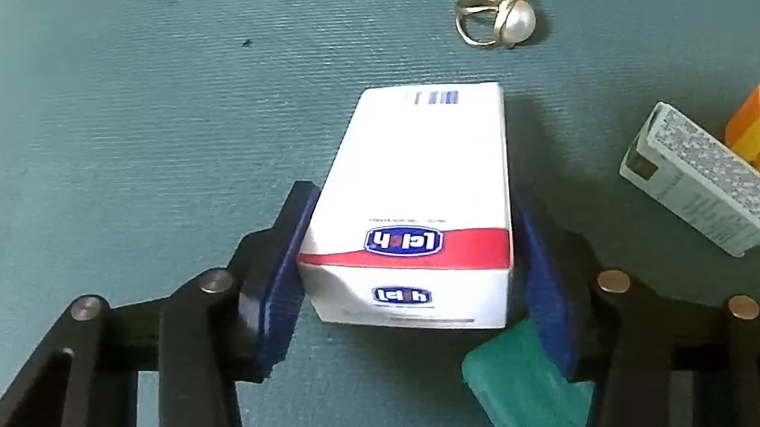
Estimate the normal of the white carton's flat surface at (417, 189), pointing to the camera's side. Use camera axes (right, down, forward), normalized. (-0.14, -0.69, -0.71)
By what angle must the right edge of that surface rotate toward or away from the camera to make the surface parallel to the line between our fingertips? turn it away from the camera by 6 degrees
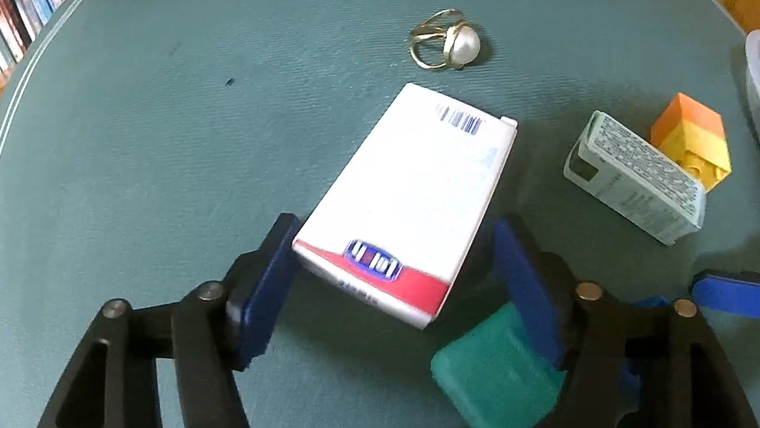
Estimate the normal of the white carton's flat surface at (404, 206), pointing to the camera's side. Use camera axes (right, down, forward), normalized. (0.00, -0.39, -0.92)
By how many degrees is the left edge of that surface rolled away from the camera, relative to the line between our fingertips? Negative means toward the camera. -1
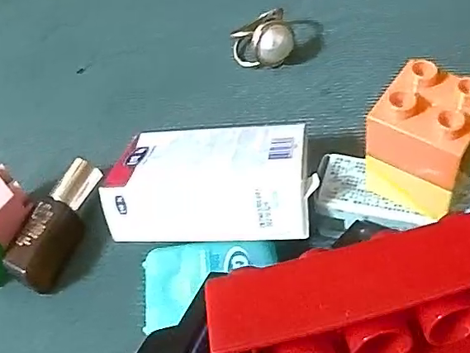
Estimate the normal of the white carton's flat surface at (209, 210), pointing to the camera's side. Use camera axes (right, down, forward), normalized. (-0.16, 0.45, -0.88)
